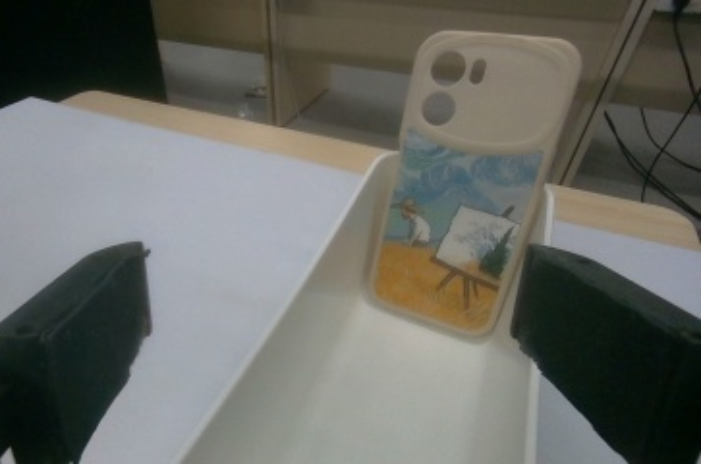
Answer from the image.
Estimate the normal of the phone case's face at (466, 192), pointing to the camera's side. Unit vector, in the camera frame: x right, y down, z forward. (-0.34, 0.25, -0.91)
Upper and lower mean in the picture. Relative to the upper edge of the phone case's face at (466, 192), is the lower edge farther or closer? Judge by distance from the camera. Farther
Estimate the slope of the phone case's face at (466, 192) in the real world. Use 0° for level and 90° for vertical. 69°
